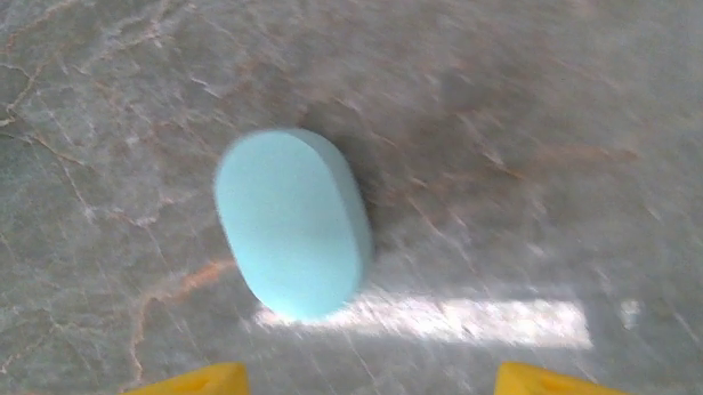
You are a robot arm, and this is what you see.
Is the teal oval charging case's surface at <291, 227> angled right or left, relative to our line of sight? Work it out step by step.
Normal (right, down, forward): (-0.28, 0.20, -0.94)
Result: Left.
